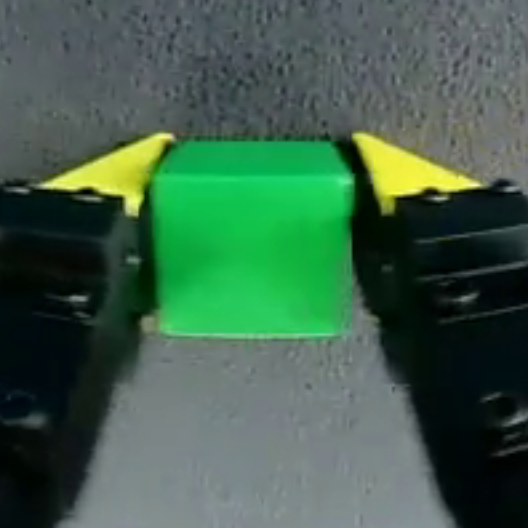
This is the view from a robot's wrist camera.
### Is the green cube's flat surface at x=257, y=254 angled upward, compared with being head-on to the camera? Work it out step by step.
Normal (right, down, forward): [0.05, 0.40, -0.92]
Result: no

